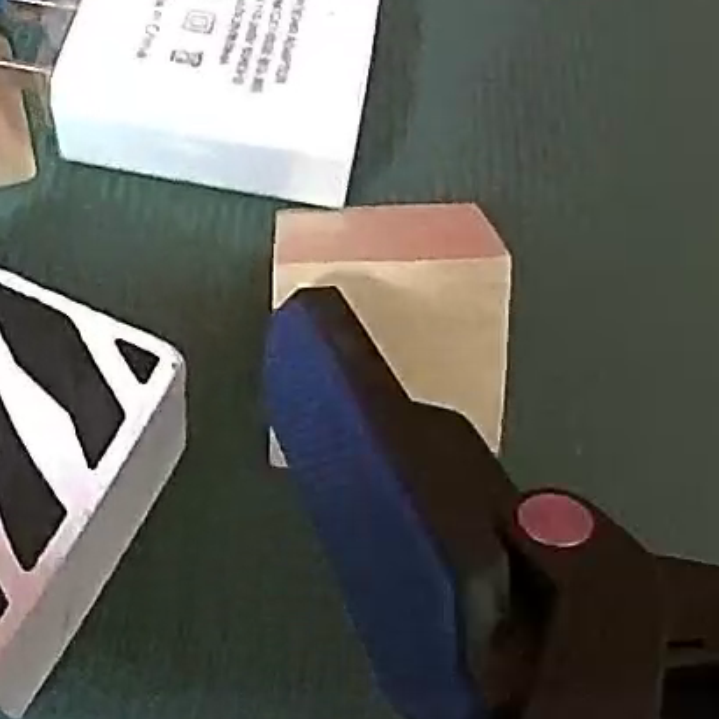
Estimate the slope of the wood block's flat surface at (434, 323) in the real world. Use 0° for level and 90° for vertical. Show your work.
Normal (right, down, forward): (0.08, 0.33, -0.94)
Up: (0.11, -0.41, -0.91)
Result: 43 degrees
